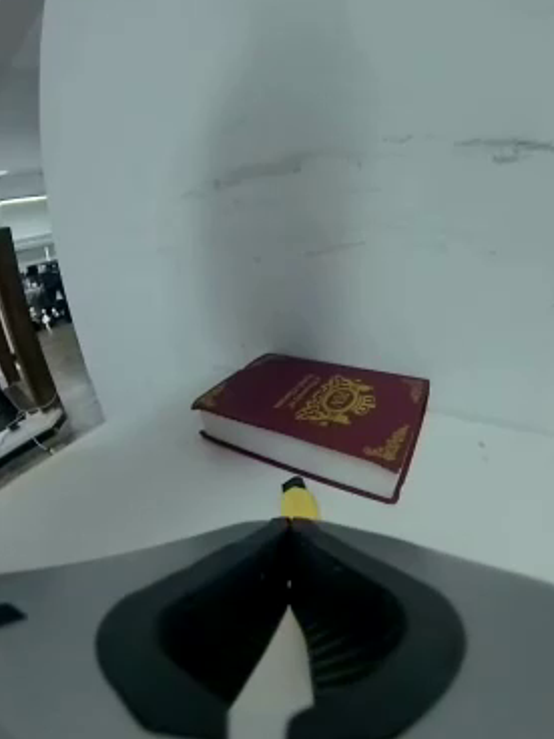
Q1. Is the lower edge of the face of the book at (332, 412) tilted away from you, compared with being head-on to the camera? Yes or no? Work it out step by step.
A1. Normal (right, down, forward): x=-0.10, y=-0.90, z=-0.43
Result: No.

